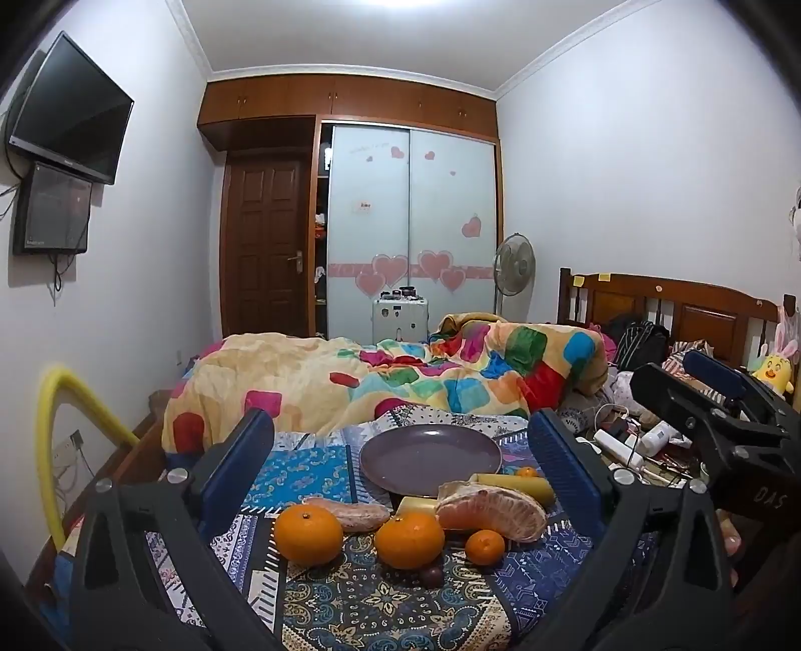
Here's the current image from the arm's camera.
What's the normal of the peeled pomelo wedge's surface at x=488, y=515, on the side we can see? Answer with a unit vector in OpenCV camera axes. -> [-0.20, -0.38, -0.90]
